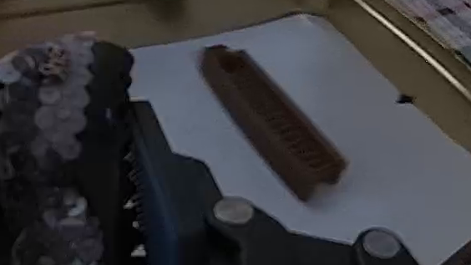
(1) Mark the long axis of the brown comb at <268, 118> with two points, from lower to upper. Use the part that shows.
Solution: <327, 190> and <207, 46>
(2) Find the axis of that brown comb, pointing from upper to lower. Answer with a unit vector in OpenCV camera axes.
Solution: x=0.53, y=0.68, z=-0.52
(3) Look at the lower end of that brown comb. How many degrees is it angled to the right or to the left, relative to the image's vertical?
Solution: to the right by 40 degrees
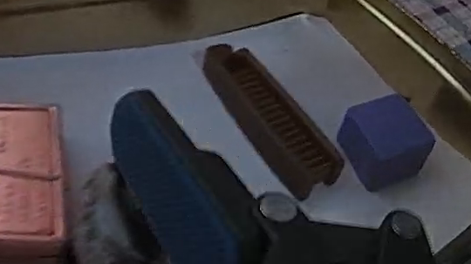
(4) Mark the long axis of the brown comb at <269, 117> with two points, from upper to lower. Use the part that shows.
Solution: <209, 45> and <324, 190>
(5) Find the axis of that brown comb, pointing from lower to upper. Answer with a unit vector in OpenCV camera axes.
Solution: x=-0.54, y=-0.68, z=0.50
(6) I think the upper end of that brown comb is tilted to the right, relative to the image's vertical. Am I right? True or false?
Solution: false
